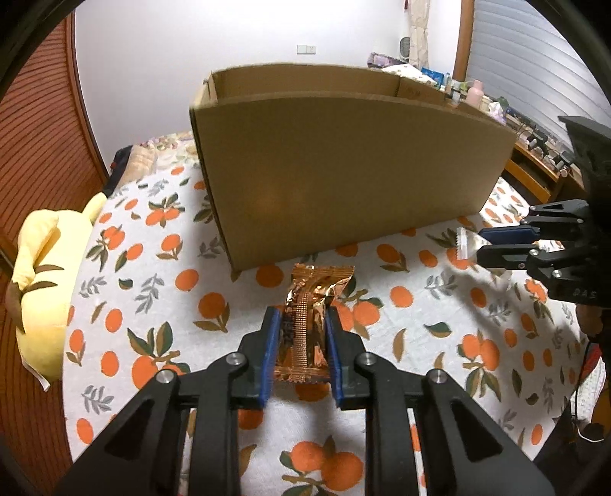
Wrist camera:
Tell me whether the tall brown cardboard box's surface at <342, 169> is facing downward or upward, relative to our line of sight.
downward
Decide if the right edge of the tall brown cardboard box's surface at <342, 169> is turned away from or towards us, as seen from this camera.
away from us
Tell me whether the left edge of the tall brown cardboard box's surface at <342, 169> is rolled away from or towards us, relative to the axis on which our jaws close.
towards us
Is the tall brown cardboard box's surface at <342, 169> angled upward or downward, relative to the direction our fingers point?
downward
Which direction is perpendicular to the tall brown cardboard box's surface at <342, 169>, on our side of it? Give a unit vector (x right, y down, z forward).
(0.32, 0.75, -0.58)
